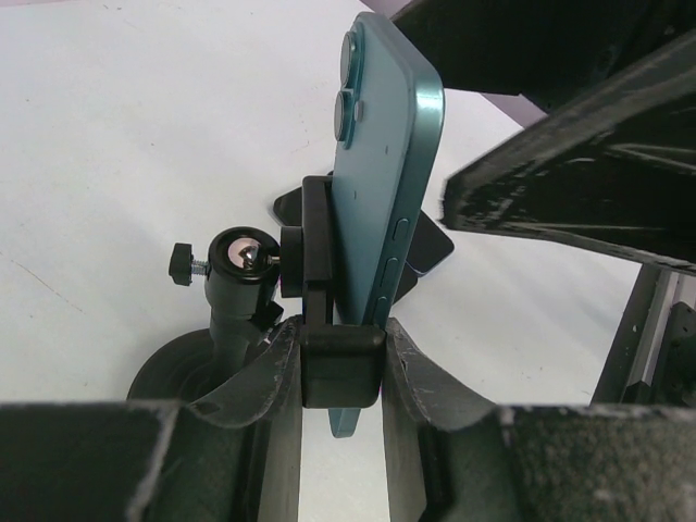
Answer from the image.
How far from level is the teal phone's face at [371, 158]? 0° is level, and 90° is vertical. 83 degrees.
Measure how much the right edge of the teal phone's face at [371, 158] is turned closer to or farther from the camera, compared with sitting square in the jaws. Closer to the camera by 74 degrees.
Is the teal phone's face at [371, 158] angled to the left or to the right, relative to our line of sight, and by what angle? To the left by 72 degrees.
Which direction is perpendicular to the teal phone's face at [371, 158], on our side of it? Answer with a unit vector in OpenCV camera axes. [-0.96, 0.00, -0.26]
